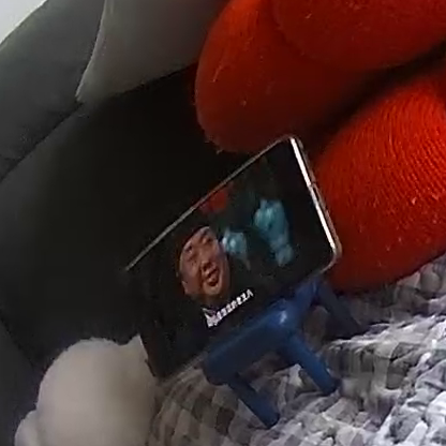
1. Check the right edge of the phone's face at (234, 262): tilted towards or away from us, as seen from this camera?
towards
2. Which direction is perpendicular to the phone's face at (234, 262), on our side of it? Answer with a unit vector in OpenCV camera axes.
(-0.65, 0.06, -0.76)
